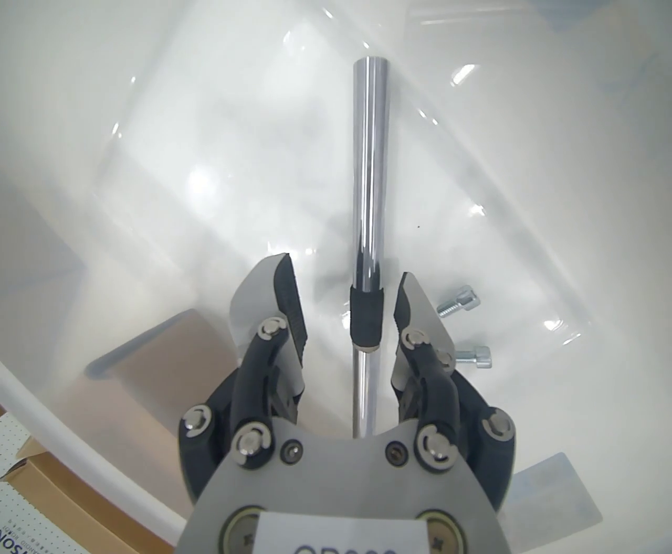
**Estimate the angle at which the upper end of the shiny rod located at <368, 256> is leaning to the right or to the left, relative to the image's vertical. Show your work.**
Ends: upper <370, 56>; lower <364, 437>
Result: Right by 1°.

